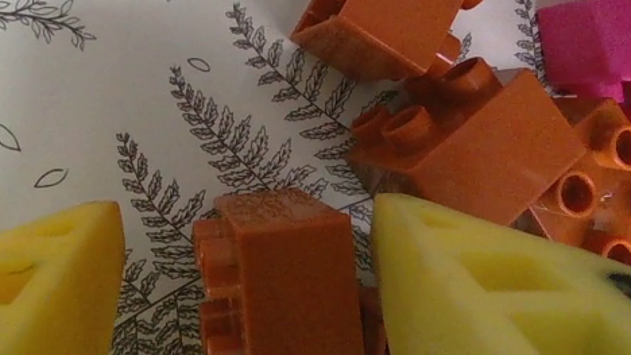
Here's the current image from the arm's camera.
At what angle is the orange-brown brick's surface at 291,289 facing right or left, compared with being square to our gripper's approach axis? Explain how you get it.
Normal (right, down, forward): [0.28, 0.15, -0.95]
Fingers: [-0.11, -0.66, 0.74]
Result: 11 degrees right.
